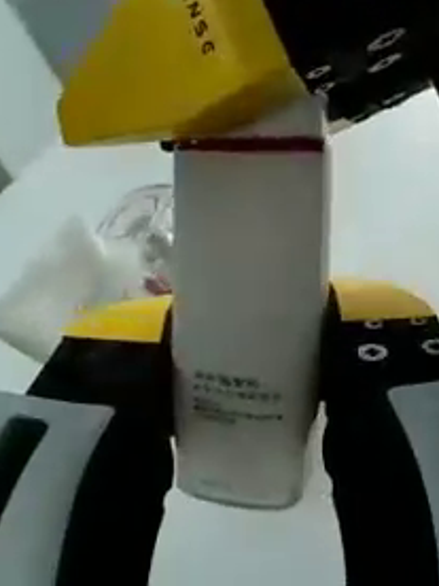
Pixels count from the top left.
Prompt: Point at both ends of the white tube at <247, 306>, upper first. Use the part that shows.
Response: <249, 98> and <241, 506>

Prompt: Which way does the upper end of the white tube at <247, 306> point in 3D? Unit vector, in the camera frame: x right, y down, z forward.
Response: [0.00, -0.93, -0.37]

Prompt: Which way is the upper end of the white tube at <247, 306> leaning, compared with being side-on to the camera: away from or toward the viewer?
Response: toward

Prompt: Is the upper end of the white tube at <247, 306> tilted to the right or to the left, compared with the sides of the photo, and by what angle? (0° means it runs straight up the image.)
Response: right by 1 degree

